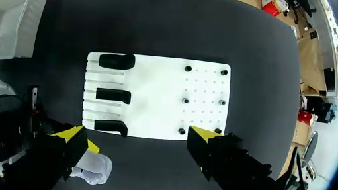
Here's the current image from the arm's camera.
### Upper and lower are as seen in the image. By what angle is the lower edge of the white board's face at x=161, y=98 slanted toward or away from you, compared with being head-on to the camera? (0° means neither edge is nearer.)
4° away from me.

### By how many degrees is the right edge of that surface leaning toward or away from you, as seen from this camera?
5° away from me.

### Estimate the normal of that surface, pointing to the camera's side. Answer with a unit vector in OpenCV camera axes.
x=0.14, y=0.05, z=-0.99

